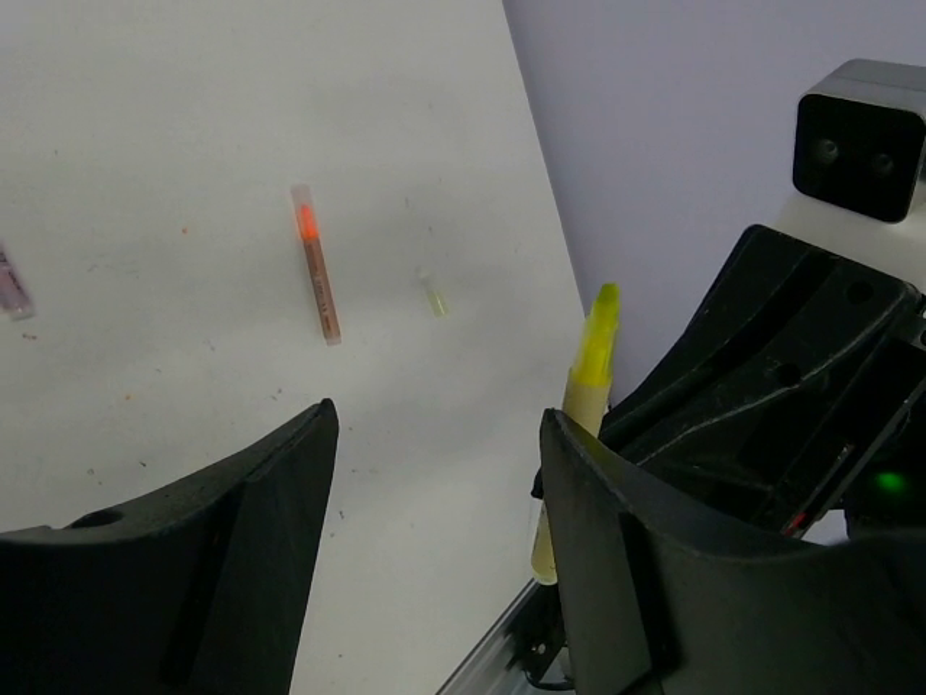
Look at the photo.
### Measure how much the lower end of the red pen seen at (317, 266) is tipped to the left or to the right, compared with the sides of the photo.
13° right

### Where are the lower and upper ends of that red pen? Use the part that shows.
(335, 344) and (297, 185)

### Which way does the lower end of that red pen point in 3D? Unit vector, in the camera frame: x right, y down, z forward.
(0.23, 0.97, 0.03)

